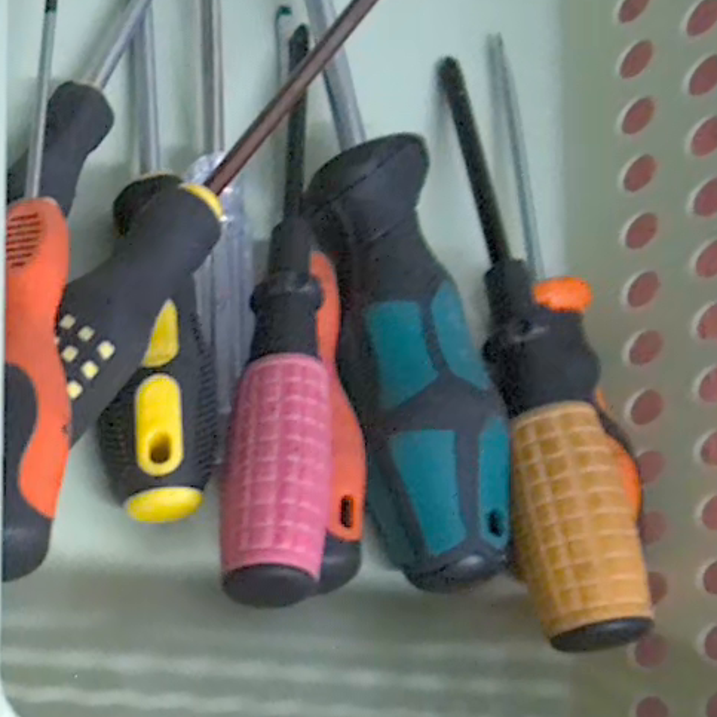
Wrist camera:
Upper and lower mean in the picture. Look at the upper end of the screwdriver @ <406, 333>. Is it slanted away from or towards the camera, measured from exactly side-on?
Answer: away from the camera
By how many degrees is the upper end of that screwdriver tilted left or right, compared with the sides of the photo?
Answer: 14 deg left
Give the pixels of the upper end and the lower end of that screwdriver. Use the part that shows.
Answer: <342, 69> and <468, 588>
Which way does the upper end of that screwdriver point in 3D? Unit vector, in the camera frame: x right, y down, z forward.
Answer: (-0.26, -0.92, 0.31)
